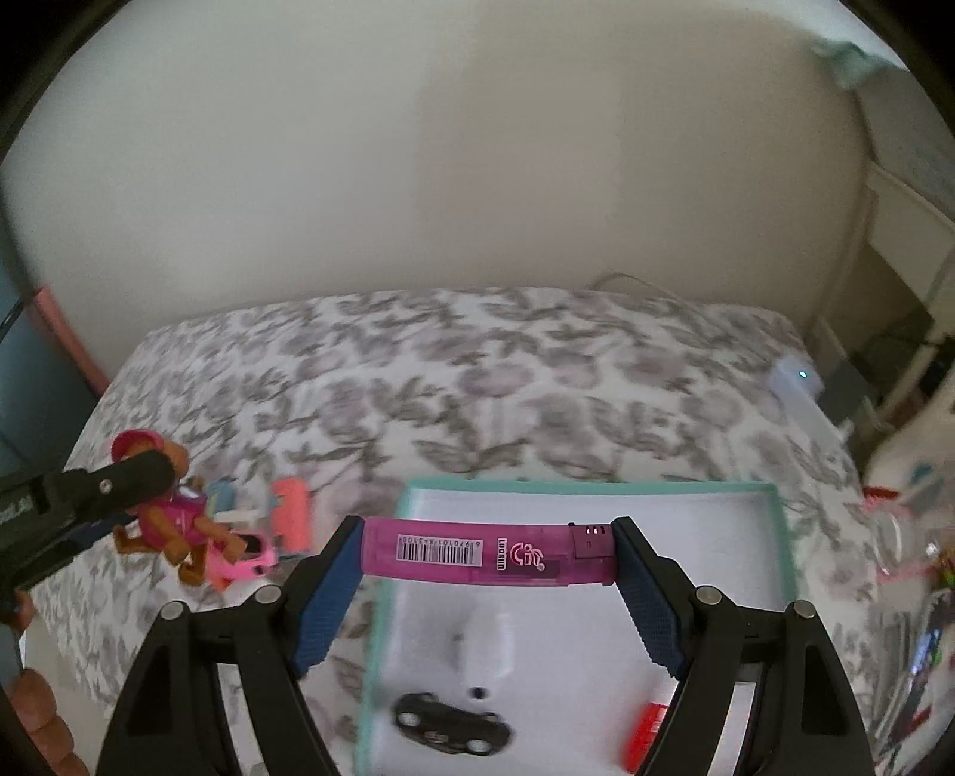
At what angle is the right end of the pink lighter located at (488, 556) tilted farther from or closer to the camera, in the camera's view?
5° farther from the camera
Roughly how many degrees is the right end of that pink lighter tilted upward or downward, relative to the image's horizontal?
1° downward
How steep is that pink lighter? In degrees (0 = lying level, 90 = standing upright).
10°
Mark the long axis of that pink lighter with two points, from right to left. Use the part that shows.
(616, 553) and (361, 548)
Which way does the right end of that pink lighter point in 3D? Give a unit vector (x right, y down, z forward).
x=1.00, y=0.05, z=0.03
